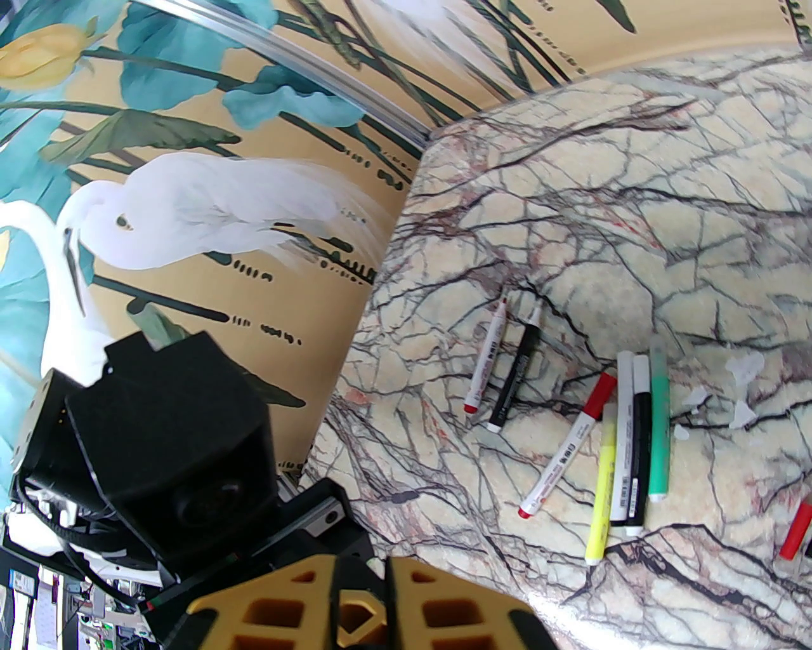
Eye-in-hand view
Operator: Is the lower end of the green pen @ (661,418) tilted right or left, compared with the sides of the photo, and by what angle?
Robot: 0 deg
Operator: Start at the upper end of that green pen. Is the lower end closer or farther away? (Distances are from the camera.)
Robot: Closer
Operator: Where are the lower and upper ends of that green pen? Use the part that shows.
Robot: (657,501) and (656,334)
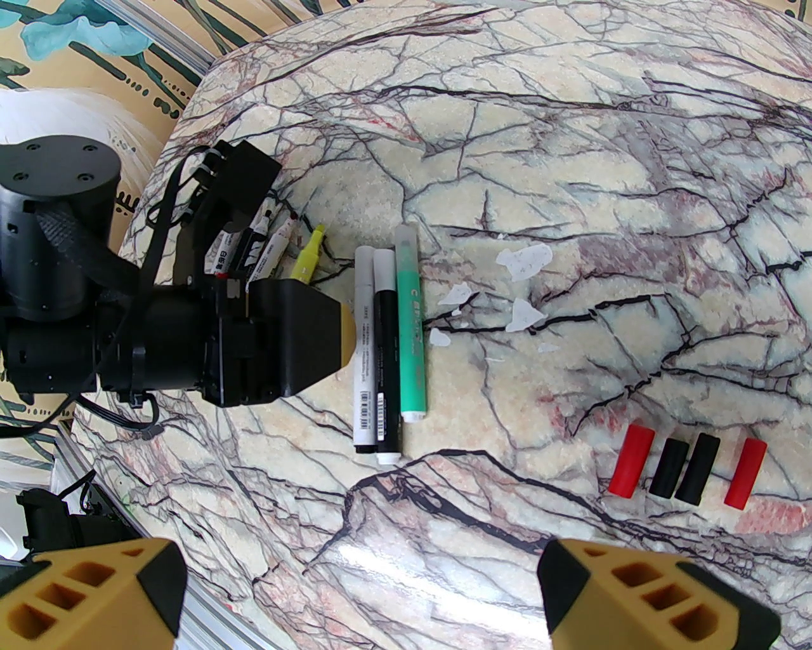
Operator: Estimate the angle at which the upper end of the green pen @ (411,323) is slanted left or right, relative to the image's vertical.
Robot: Left by 3 deg
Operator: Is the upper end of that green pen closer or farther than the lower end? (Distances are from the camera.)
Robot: Farther
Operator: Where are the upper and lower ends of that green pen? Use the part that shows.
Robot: (405,224) and (414,422)
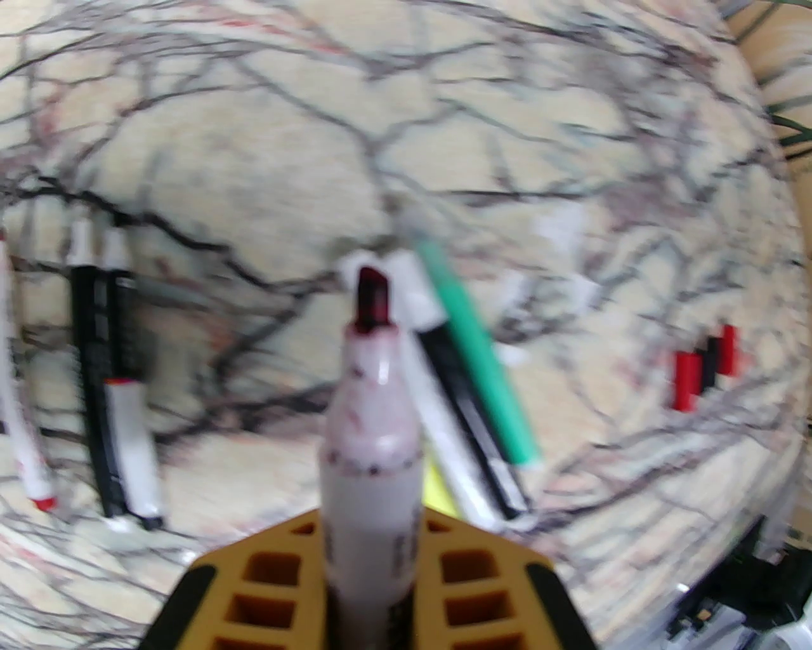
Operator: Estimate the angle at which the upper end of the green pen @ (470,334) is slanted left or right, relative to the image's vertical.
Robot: Left by 25 deg
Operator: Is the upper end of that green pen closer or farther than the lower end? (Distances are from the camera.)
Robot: Closer
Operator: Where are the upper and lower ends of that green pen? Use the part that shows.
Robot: (404,205) and (528,465)
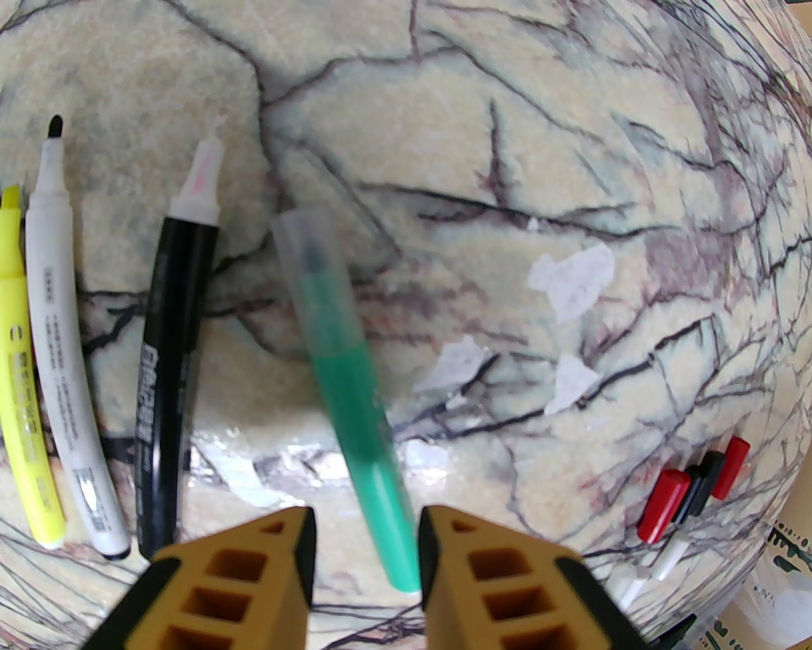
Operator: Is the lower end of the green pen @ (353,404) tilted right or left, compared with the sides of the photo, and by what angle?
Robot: Right by 17 deg
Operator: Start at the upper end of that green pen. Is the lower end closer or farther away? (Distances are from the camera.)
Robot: Farther away
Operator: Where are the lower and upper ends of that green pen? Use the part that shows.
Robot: (415,592) and (297,208)
